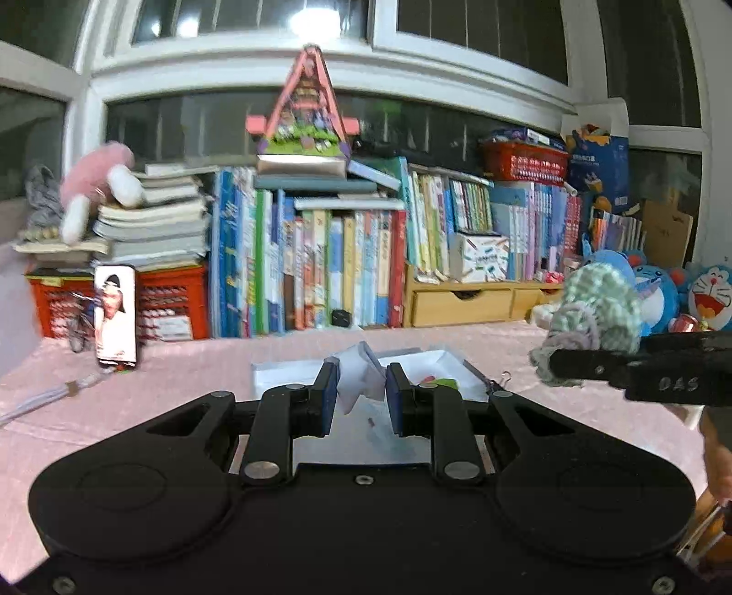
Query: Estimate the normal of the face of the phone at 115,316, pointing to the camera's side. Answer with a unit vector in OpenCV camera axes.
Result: (0.26, -0.03, -0.97)
